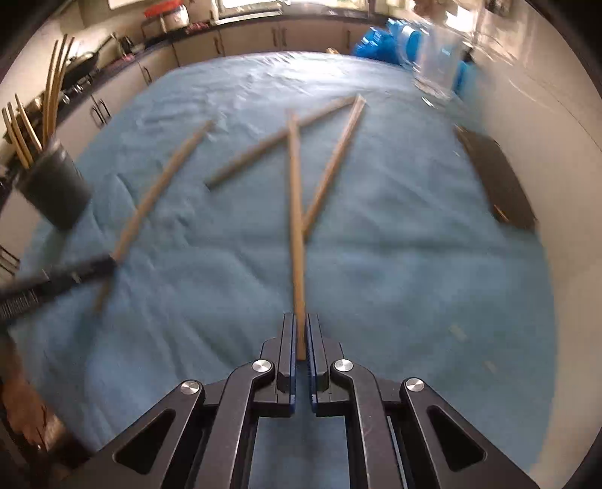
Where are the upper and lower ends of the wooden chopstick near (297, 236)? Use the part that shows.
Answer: (292, 113) and (301, 360)
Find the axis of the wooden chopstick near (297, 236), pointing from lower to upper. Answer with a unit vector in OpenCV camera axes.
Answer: [-0.04, -0.87, 0.49]
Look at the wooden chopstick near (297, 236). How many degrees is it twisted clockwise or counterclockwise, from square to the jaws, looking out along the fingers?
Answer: CCW by 2°.
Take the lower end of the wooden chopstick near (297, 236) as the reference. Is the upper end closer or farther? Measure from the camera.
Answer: Farther.
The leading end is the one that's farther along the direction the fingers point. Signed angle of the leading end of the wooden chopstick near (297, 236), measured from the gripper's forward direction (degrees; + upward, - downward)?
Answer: 50
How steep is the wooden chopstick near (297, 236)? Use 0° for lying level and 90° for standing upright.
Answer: 1°.
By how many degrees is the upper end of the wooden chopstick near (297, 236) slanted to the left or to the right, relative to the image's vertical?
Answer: Left by 2°.
